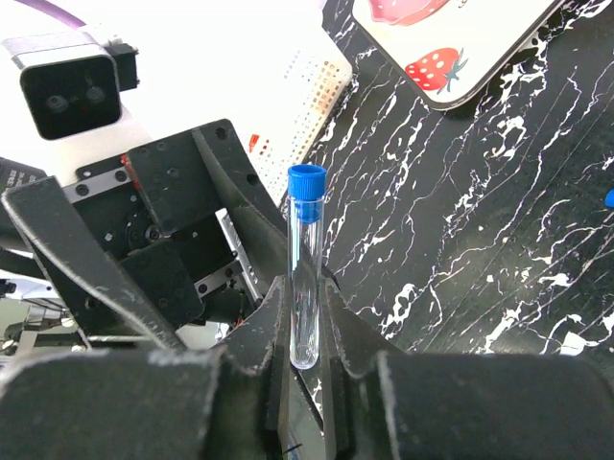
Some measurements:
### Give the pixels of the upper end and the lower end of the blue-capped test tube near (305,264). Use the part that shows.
(305,165) and (306,368)

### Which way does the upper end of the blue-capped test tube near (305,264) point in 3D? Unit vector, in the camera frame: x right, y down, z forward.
(0.00, -0.89, -0.46)

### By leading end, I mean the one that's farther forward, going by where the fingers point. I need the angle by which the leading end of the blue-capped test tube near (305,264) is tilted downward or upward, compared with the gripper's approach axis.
68 degrees up

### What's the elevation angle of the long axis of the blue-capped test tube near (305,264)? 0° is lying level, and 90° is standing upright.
29 degrees

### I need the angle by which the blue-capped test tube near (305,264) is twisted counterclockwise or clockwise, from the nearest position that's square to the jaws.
1 degree CW

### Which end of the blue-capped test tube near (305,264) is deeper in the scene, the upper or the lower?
lower

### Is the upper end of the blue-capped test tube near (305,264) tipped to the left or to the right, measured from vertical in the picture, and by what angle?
0 degrees

